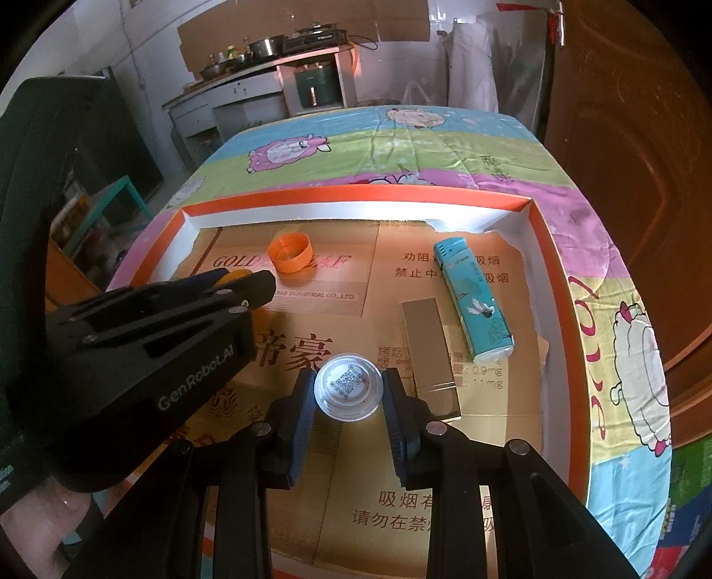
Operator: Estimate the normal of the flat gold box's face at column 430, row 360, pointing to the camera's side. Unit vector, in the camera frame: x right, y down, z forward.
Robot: [-0.12, -0.56, -0.82]
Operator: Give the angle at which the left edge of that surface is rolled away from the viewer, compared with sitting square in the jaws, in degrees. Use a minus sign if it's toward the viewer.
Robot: 8
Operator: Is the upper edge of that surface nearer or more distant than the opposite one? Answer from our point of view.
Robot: more distant
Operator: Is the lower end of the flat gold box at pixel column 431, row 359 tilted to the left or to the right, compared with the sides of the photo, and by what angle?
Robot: 11° right
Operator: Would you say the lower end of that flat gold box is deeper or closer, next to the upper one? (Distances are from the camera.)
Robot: closer
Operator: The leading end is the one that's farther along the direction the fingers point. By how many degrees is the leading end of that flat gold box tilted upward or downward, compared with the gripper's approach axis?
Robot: 43° up
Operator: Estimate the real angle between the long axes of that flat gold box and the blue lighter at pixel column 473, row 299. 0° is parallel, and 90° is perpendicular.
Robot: 5°
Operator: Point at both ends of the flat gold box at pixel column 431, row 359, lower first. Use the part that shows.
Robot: column 442, row 421 and column 418, row 298
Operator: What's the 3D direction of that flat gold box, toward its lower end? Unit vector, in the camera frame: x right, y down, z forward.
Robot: [0.08, 0.81, -0.58]
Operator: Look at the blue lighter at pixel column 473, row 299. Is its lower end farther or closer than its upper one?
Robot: closer
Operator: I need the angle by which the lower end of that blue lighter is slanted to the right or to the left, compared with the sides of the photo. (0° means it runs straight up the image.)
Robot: 23° right
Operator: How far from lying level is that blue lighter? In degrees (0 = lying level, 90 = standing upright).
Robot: 2°
